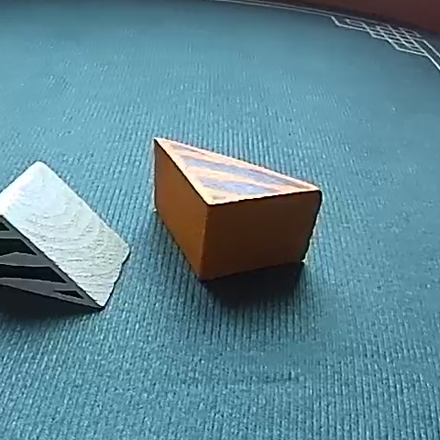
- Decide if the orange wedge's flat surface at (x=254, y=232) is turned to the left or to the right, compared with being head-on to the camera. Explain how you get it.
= Normal (right, down, forward): (0.42, 0.58, -0.70)
Result: right
